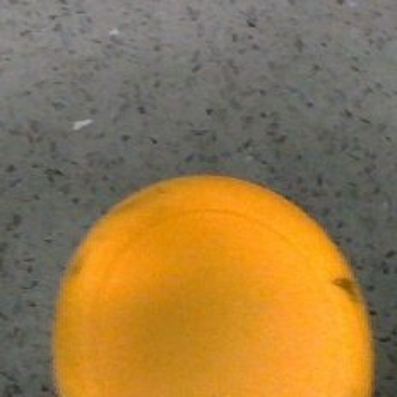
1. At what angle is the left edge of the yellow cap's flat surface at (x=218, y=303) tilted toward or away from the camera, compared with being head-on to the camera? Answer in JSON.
{"direction": "toward", "degrees": 5}
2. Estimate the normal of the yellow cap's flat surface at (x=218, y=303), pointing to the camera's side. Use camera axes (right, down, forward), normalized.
x=0.06, y=-0.21, z=-0.98
